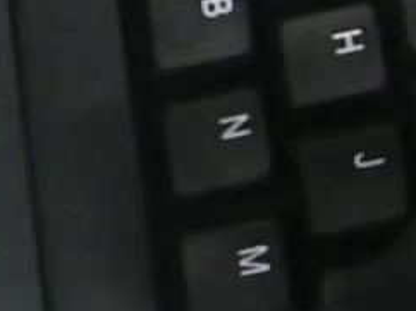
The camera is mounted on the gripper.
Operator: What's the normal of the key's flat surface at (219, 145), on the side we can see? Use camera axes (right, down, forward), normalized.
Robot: (-0.31, 0.00, -0.95)
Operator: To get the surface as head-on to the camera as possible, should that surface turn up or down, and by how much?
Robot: 0 degrees
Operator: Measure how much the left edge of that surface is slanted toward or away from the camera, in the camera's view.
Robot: 18 degrees away
